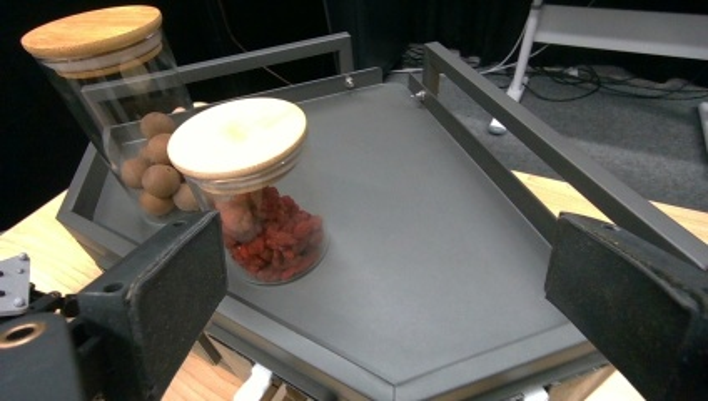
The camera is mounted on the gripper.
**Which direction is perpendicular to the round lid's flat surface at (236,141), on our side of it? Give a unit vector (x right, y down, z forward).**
(-0.08, -0.73, -0.68)

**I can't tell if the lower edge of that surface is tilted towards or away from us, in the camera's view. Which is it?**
towards

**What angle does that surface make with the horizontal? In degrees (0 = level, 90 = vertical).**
1 degree

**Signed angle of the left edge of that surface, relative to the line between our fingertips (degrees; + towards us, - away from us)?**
-5

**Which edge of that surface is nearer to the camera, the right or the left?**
right

